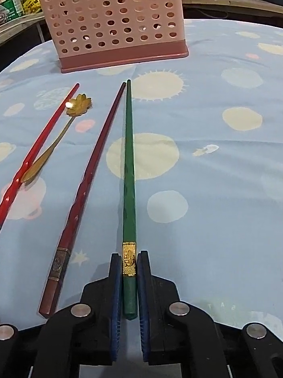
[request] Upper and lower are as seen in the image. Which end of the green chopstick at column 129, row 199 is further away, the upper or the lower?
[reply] Upper.
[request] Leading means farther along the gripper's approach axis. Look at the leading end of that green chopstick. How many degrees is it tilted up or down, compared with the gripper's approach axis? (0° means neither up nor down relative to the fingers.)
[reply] Up by 36 degrees.
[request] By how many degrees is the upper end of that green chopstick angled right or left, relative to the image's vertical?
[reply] 0 degrees.
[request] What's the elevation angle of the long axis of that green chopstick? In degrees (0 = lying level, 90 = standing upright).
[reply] 2 degrees.
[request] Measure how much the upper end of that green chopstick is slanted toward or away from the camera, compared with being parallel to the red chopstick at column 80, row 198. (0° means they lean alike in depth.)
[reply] Away by 3 degrees.
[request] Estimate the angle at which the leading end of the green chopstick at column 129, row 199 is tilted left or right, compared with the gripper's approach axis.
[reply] Left by 1 degree.
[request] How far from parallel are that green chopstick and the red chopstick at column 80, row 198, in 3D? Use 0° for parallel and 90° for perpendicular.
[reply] 10 degrees.
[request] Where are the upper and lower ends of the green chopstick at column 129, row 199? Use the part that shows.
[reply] column 128, row 80 and column 129, row 319
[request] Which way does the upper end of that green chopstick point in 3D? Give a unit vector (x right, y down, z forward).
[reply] [-0.03, -0.74, 0.67]
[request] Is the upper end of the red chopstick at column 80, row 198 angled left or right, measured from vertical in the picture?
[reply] Right.
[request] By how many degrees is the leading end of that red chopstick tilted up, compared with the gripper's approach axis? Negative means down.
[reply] 38
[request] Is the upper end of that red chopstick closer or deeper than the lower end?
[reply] Deeper.
